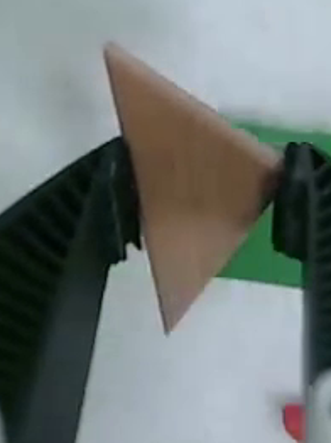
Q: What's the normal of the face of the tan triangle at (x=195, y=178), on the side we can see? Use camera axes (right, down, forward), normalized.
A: [-0.14, 0.42, -0.90]
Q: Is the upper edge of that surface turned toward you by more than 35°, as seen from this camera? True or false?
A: False.
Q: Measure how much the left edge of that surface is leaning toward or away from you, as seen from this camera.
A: Away from me by 7°.
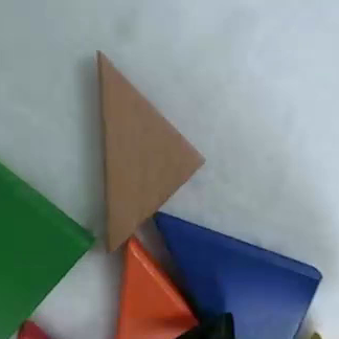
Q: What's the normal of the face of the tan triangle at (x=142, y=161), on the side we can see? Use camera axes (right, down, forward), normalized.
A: [-0.01, 0.07, -1.00]
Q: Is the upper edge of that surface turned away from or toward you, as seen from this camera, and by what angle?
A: Toward me by 3°.
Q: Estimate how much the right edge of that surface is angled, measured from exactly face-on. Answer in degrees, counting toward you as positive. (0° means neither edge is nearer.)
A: 3
